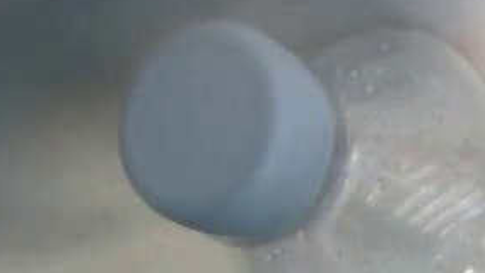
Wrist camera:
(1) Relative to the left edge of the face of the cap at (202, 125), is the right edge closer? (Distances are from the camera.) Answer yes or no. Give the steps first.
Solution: Normal (right, down, forward): [-0.40, 0.00, -0.92]
Result: yes
